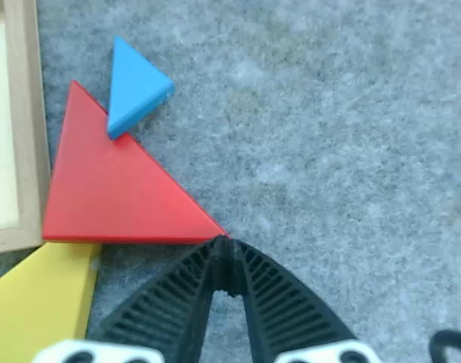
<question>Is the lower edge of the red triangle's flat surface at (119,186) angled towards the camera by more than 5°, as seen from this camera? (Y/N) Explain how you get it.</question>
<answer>Normal (right, down, forward): [0.00, -0.29, -0.96]
Result: Y</answer>
